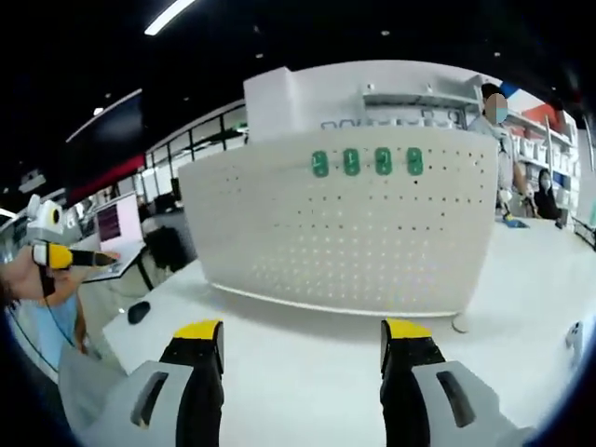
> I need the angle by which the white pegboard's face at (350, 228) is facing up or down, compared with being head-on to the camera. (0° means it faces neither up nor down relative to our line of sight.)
21° down.
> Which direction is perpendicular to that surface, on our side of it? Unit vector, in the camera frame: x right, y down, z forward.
[-0.36, 0.33, -0.87]
